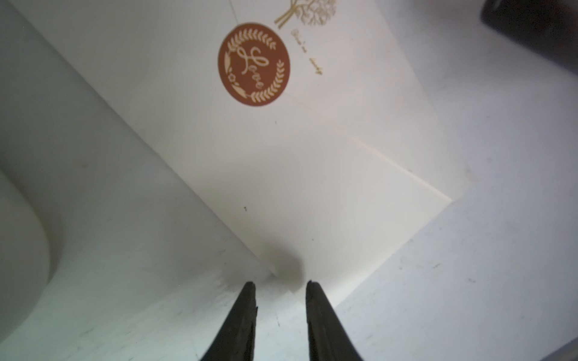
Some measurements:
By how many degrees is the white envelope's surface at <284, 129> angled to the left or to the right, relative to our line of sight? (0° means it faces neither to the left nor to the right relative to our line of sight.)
right by 5°
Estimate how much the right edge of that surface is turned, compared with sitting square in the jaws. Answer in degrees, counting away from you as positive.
6
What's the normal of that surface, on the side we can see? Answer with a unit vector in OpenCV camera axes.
(0.12, 0.22, -0.97)
